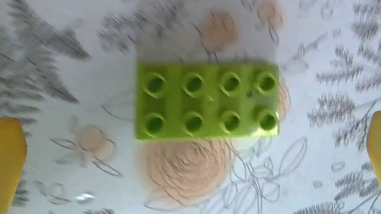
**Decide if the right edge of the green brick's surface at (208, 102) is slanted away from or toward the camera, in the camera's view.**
away

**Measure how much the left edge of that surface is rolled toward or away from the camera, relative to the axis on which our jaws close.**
toward by 10 degrees

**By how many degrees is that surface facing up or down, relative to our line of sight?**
down by 10 degrees

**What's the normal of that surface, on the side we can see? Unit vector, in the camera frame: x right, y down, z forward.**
x=0.17, y=0.18, z=-0.97

